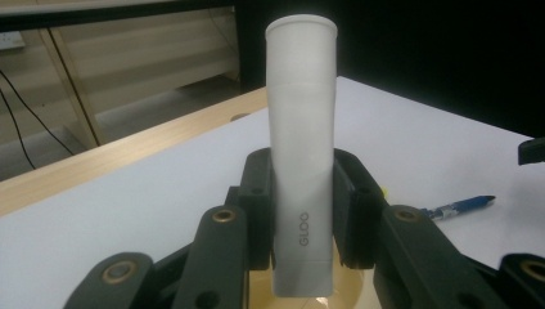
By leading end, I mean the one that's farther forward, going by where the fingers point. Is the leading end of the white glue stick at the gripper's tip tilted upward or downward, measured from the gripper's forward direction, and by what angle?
Upward by 75 degrees
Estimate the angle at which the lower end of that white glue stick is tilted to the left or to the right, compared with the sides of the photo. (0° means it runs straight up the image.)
To the right by 1 degree
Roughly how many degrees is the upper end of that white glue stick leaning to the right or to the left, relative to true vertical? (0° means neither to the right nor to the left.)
To the left by 8 degrees
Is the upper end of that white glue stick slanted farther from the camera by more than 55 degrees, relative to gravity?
No
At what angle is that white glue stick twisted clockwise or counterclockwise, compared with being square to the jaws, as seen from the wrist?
Counterclockwise by 1 degree
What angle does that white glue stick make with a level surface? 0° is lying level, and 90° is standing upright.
56 degrees
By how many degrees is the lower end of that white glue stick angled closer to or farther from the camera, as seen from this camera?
Farther from the camera by 4 degrees
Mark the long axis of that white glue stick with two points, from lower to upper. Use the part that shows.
<304, 297> and <300, 15>
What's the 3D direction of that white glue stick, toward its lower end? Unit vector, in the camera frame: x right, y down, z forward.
(0.02, 1.00, 0.05)
